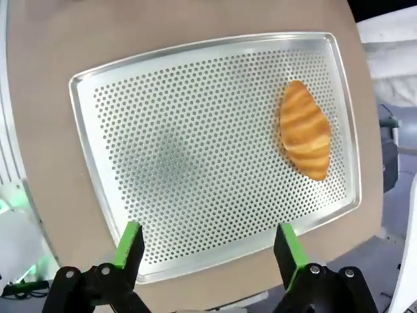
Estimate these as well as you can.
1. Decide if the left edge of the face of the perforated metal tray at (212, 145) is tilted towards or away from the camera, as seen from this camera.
Towards the camera
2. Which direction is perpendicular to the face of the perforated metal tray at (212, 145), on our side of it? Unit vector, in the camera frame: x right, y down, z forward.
[0.17, 0.11, -0.98]
